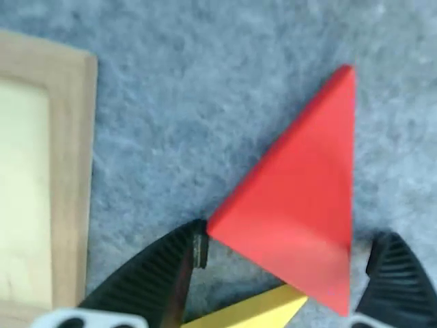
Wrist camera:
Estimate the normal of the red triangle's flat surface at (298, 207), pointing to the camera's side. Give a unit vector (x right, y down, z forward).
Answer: [-0.01, 0.43, -0.90]
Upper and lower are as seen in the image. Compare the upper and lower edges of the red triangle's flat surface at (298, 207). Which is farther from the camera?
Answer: The lower edge
